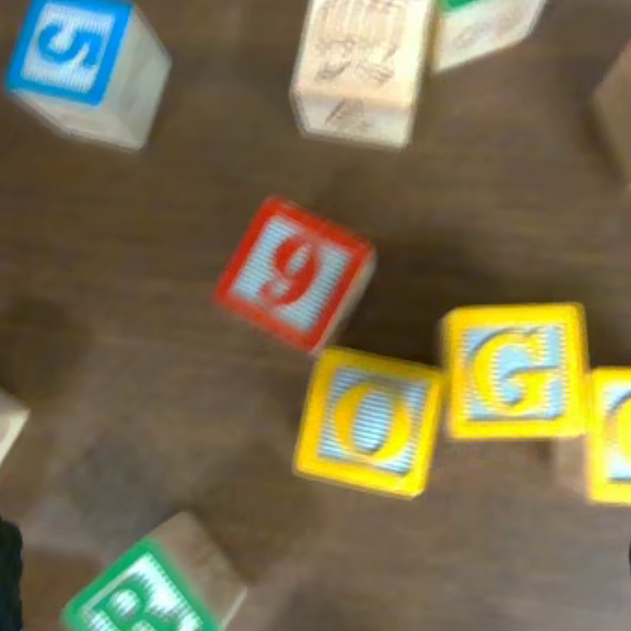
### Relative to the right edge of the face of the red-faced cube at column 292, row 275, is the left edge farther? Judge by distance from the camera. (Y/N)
Y

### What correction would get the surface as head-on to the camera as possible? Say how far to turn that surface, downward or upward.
turn it 10° down

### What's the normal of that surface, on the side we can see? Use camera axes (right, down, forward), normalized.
x=-0.12, y=-0.11, z=-0.99

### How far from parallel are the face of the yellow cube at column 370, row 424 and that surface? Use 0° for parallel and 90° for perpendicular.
0°

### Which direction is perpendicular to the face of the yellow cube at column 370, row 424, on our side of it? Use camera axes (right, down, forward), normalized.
x=-0.12, y=-0.11, z=-0.99

